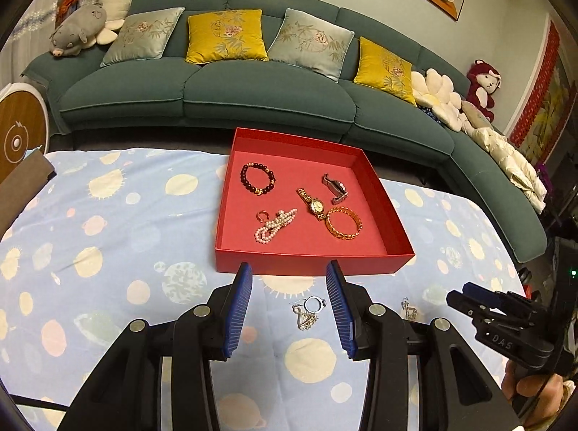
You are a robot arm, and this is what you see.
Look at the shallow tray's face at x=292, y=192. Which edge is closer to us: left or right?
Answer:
The left edge.
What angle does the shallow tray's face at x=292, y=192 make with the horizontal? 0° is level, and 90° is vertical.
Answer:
0°.
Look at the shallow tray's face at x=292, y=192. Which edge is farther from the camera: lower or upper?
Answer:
The upper edge.
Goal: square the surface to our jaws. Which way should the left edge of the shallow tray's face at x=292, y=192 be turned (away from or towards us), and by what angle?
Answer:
Turn it away from us by 13°.
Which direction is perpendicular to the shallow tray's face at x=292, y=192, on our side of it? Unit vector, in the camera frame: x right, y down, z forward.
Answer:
[0.23, -0.64, -0.73]
